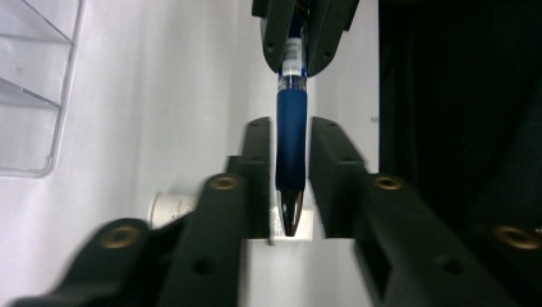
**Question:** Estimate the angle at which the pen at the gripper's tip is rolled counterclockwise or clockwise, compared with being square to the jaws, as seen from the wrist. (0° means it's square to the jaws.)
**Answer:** 2° clockwise

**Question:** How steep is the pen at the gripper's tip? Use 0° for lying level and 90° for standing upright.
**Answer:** 1°

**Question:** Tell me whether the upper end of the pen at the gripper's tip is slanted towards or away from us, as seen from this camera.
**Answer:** away from us

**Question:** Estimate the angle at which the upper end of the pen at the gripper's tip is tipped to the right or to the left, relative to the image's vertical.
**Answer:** 1° to the right

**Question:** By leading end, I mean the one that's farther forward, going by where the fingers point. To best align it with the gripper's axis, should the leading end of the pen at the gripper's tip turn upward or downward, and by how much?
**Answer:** turn it 63° downward

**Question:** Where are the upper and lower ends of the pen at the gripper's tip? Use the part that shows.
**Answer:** (295,0) and (289,236)

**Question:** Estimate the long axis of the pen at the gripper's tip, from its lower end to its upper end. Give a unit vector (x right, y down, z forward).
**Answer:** (0.03, -0.99, 0.14)

